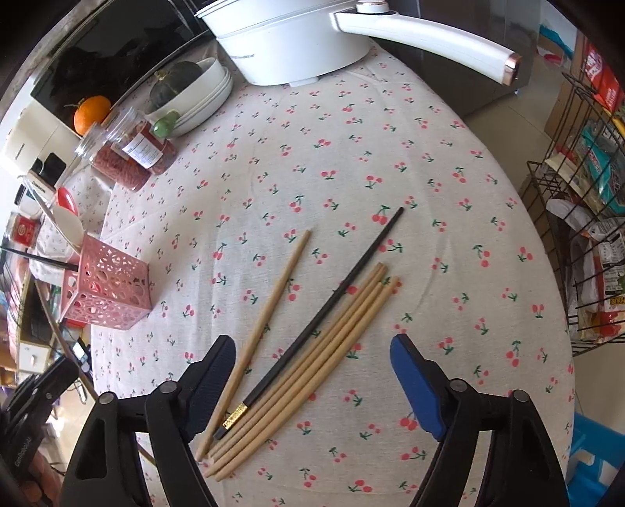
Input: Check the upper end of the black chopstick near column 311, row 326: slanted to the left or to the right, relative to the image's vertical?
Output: to the right
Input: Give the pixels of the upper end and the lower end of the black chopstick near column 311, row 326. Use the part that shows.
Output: column 403, row 207 and column 215, row 439
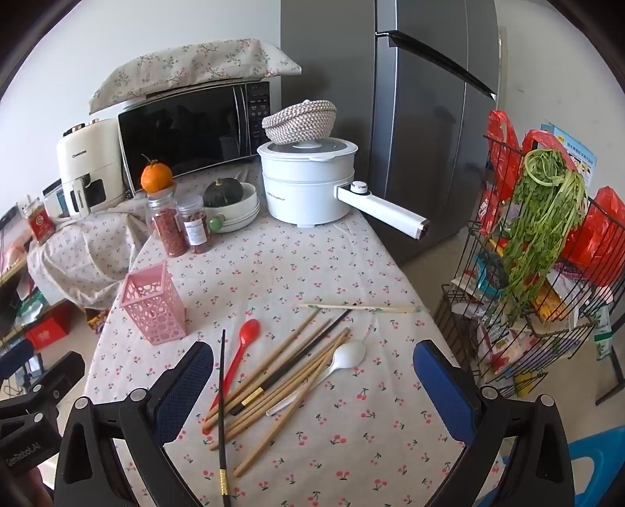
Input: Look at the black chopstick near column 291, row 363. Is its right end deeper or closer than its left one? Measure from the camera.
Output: deeper
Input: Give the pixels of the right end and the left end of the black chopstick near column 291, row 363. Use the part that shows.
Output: column 350, row 308 and column 230, row 414
